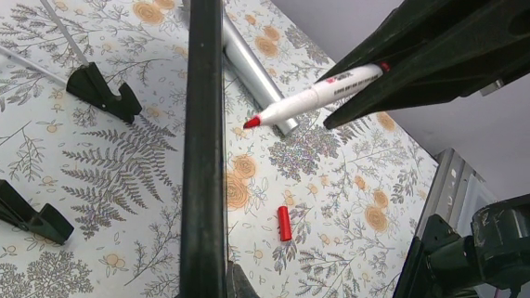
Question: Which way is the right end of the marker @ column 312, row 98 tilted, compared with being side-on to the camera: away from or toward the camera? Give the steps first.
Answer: Ends: right column 388, row 65; left column 243, row 128
Axis, left to right (right, down, forward): [0.75, -0.35, 0.57]
Result: Away

